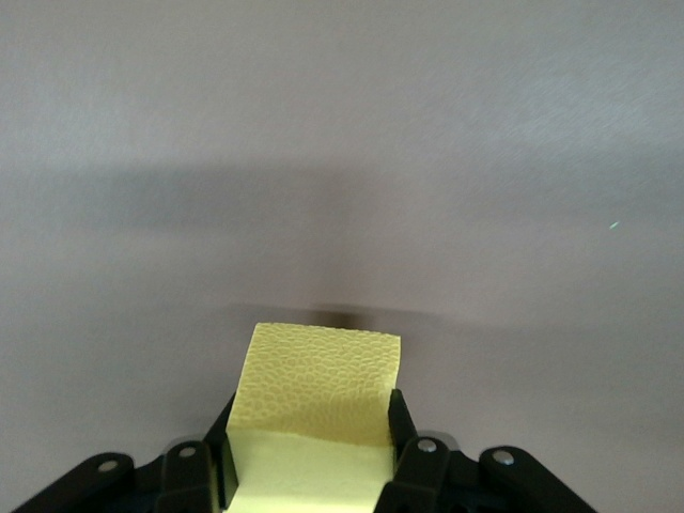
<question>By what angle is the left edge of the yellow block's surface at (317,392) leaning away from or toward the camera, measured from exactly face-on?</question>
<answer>4° toward</answer>
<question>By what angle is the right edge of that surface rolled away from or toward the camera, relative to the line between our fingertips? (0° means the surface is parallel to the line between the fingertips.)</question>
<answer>5° away</answer>
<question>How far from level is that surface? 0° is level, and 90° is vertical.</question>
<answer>75°</answer>
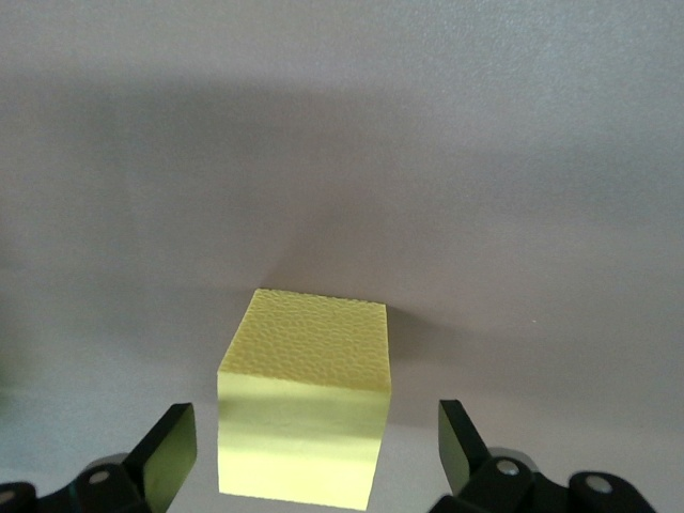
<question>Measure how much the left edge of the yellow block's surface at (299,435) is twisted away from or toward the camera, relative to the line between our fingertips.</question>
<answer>3° away</answer>
